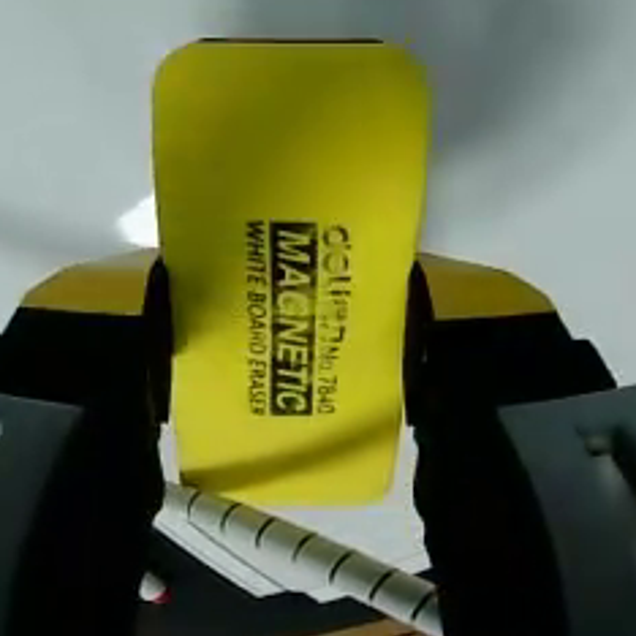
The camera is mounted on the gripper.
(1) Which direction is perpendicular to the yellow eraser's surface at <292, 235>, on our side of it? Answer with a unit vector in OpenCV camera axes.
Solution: (0.05, 0.47, -0.88)
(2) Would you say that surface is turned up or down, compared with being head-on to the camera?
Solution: down
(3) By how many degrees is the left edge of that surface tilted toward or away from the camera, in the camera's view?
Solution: 0°
